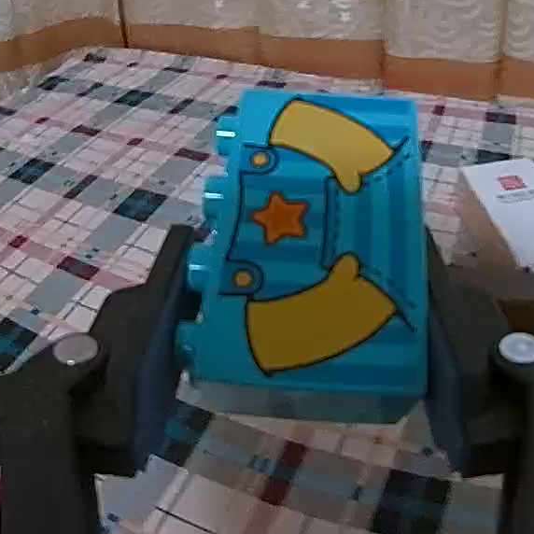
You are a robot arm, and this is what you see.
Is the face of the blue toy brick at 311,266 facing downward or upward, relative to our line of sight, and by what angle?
Upward by 25°
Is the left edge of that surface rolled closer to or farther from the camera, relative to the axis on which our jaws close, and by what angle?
Farther from the camera by 1°
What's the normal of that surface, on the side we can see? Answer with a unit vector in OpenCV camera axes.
[-0.04, -0.42, -0.91]
